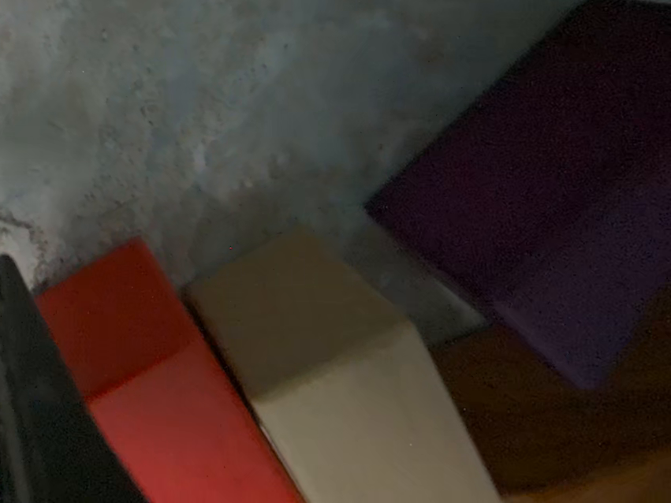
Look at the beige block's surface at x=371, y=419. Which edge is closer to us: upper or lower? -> Upper.
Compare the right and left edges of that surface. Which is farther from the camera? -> Right.
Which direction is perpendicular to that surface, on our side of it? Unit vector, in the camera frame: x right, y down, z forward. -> (0.56, 0.47, -0.68)
